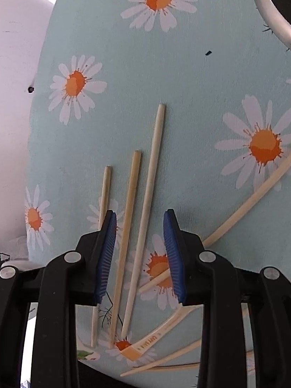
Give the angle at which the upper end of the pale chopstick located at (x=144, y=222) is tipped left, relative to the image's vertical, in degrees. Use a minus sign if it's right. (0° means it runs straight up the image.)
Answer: -9
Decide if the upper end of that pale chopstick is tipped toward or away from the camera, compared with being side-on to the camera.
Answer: Toward.
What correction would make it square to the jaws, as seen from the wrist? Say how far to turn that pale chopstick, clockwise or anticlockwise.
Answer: Turn it anticlockwise by 8 degrees.
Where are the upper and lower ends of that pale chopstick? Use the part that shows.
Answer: (x=161, y=104) and (x=123, y=337)
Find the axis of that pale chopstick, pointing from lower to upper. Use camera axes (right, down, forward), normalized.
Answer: (0.15, -0.97, -0.21)
